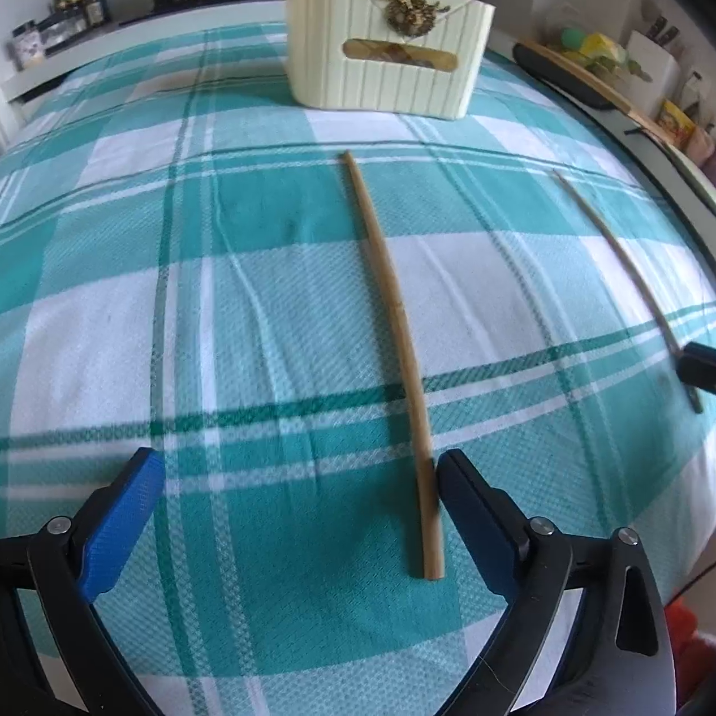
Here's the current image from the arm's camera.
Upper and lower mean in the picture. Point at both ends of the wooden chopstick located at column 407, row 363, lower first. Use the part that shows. column 437, row 579 and column 348, row 151
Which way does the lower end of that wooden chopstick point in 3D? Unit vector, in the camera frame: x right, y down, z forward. [0.14, 0.90, -0.42]
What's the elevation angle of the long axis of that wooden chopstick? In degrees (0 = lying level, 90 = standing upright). 0 degrees
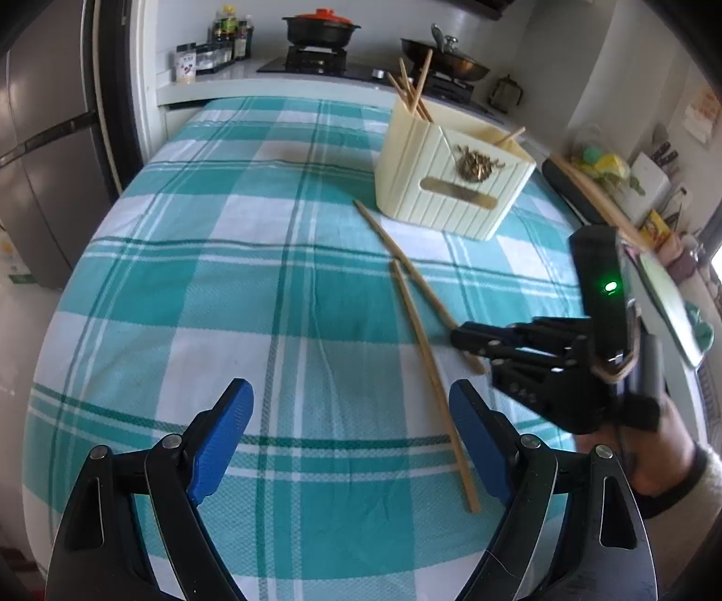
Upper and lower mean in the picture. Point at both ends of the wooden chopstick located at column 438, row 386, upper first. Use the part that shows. column 392, row 260 and column 474, row 513
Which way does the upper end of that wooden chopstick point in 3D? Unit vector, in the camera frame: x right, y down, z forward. [-0.23, -0.82, 0.53]
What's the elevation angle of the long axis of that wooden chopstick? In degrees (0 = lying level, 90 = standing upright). 0 degrees
